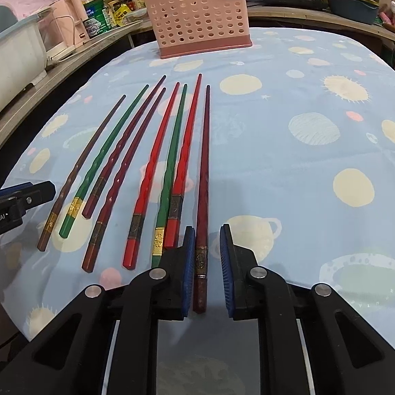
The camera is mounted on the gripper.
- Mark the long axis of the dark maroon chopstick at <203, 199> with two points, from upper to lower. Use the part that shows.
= <208, 85> and <199, 313>
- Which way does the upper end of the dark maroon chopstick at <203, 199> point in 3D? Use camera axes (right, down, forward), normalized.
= x=0.05, y=-0.83, z=0.55
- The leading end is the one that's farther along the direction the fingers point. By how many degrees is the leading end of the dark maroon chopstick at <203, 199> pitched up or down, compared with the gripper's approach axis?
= 37° up
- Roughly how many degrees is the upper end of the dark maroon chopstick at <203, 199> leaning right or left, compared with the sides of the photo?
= 2° right
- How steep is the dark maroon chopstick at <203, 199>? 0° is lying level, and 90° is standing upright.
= 1°
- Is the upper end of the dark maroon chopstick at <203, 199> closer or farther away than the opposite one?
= Farther away
